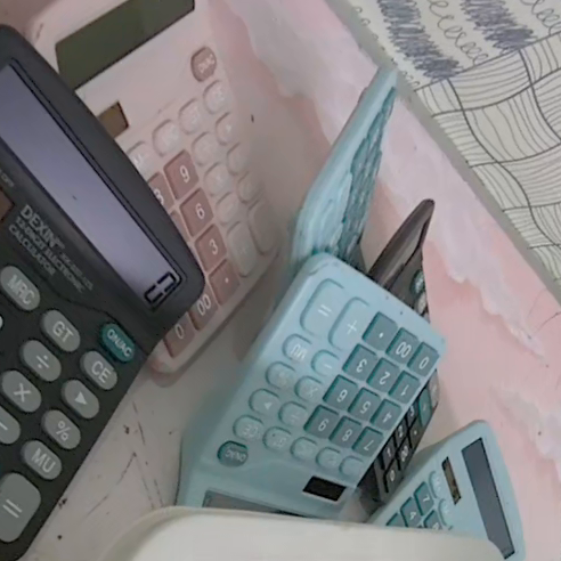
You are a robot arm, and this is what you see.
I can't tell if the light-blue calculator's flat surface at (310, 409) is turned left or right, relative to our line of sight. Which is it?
Right.

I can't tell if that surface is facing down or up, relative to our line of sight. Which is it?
Down.

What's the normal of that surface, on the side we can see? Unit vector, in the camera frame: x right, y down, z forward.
x=0.54, y=0.42, z=-0.73

